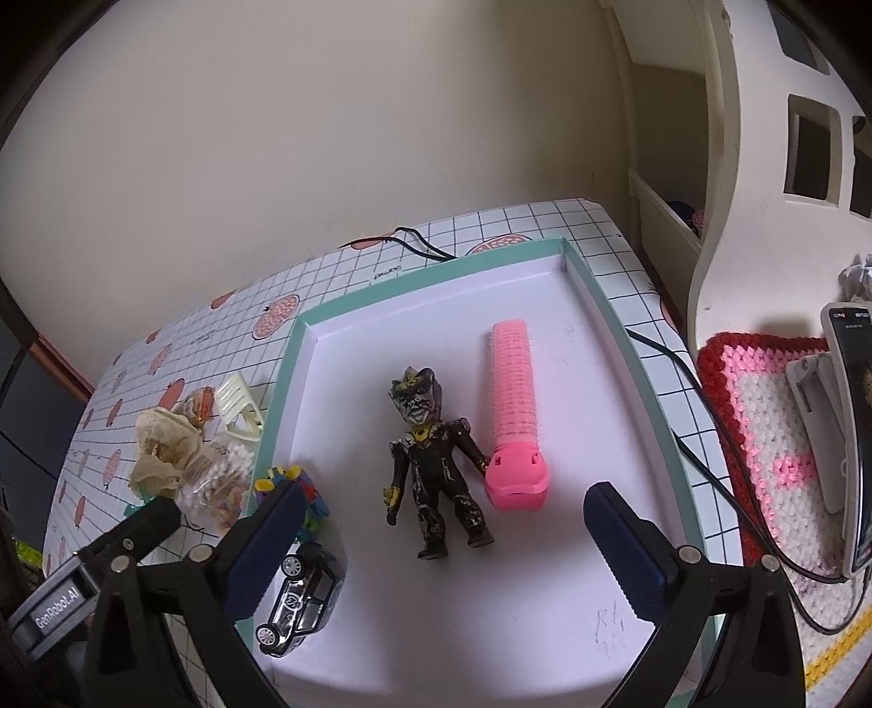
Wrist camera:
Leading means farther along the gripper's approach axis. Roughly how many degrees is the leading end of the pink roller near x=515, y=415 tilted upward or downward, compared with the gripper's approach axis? up by 37°
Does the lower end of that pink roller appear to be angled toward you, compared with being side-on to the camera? yes
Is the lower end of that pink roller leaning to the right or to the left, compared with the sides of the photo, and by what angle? right by 3°
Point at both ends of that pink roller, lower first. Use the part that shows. x=519, y=511 and x=508, y=320
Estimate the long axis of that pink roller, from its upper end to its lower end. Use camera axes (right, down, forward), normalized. x=-0.09, y=0.73, z=-0.68
